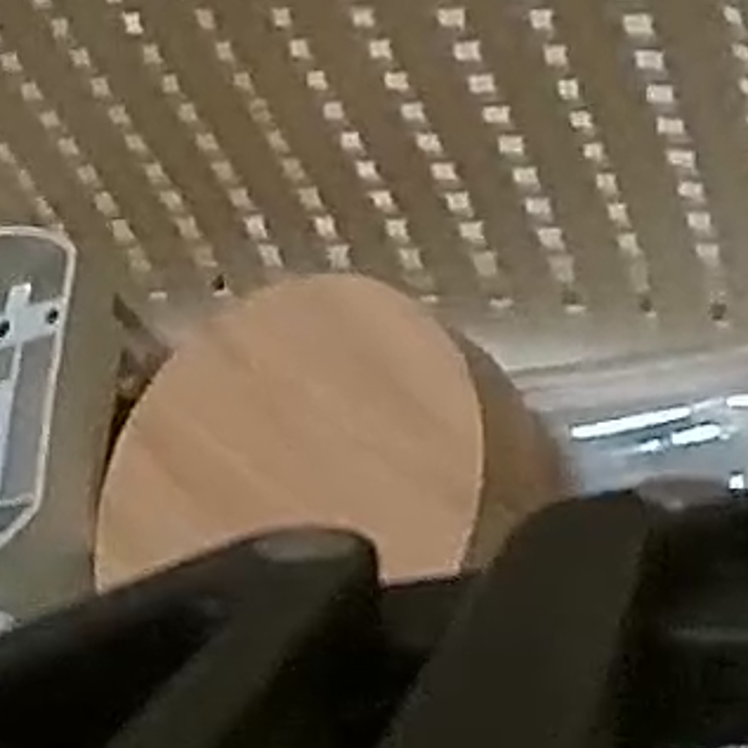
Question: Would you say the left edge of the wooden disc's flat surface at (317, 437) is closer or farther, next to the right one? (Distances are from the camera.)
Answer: Farther

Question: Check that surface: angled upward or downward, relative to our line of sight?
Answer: Upward

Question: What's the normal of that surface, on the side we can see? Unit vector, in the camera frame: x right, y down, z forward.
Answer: (-0.56, -0.37, -0.75)

